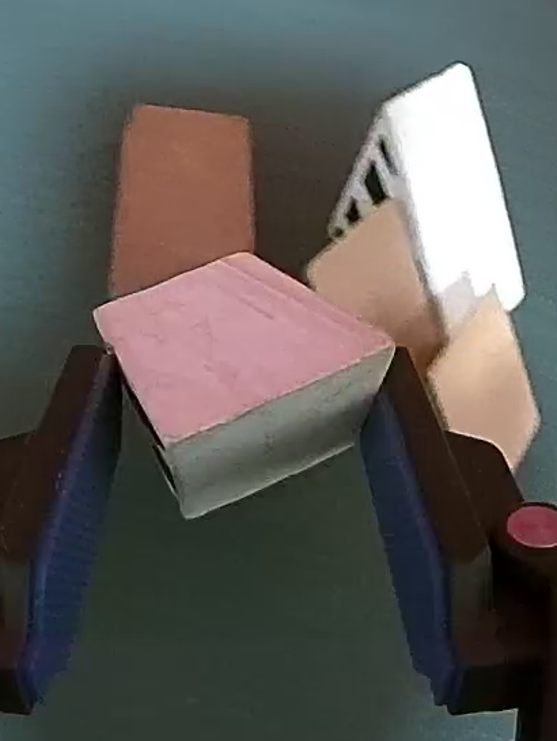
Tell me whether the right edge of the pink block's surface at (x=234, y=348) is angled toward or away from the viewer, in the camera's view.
toward
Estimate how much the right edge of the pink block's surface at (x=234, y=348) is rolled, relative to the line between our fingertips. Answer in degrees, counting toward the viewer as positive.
9
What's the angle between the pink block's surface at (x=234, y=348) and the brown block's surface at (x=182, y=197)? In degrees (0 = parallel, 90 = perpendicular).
23°
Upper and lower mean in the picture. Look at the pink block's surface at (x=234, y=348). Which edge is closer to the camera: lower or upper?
lower
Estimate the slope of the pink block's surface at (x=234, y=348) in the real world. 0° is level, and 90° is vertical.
26°
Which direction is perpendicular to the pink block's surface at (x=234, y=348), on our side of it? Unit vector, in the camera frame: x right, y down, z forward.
[-0.11, -0.70, -0.71]
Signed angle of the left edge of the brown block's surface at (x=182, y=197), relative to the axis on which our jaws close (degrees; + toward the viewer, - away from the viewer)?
8
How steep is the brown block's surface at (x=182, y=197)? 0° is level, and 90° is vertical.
4°
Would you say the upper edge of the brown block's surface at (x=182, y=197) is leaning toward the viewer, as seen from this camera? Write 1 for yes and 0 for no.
0
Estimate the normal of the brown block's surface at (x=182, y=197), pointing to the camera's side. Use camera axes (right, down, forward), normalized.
[0.18, -0.47, -0.86]
